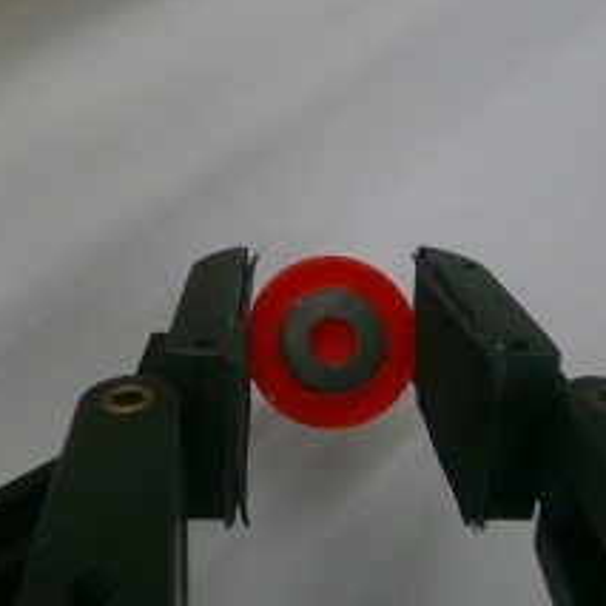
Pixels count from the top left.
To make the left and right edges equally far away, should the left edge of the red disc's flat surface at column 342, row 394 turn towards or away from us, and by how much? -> Turn it away from us by 6 deg.
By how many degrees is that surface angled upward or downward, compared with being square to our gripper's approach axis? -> Upward by 22 deg.
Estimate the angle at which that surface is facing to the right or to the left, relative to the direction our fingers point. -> To the left by 1 deg.
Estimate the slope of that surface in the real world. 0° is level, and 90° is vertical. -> 23 deg.
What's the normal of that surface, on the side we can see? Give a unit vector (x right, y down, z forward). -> [0.04, -0.02, -1.00]
